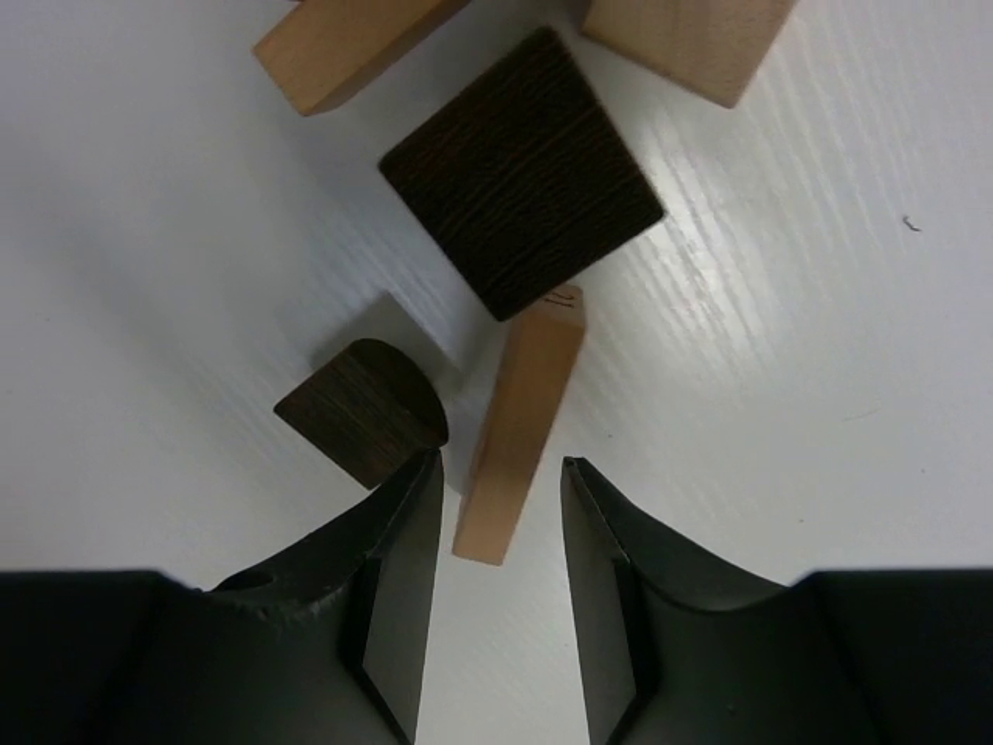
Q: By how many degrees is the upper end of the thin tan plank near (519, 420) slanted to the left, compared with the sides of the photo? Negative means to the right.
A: -17
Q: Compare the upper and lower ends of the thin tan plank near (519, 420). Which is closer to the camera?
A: the upper end
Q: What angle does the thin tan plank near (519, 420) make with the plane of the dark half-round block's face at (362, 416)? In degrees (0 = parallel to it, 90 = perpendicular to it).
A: 2 degrees
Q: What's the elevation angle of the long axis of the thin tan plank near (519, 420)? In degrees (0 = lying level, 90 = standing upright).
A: 1 degree
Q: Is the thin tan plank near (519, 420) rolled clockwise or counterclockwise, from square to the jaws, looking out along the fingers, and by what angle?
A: clockwise by 14 degrees
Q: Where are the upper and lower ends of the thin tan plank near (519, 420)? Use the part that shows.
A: (560, 280) and (476, 562)
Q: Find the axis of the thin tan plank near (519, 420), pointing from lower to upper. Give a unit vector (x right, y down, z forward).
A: [0.22, -0.84, -0.50]
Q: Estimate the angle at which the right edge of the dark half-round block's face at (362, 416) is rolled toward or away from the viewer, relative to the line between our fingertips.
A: toward the viewer by 3 degrees
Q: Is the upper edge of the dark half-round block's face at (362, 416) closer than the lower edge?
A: yes
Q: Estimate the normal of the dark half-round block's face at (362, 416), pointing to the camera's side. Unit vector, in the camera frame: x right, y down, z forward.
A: [-0.06, 0.46, -0.88]
